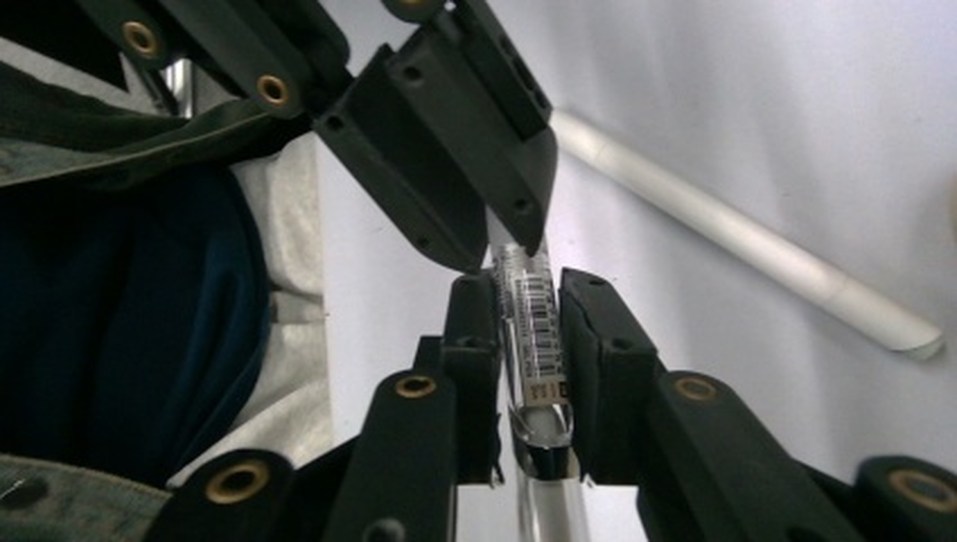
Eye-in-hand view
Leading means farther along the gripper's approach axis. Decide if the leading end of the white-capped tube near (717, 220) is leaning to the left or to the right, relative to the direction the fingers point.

To the left

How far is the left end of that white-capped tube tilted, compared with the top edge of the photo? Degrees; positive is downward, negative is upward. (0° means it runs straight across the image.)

-31

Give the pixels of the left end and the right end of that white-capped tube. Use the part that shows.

(550, 120) and (935, 351)

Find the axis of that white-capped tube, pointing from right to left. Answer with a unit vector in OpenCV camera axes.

x=-0.72, y=-0.58, z=0.37

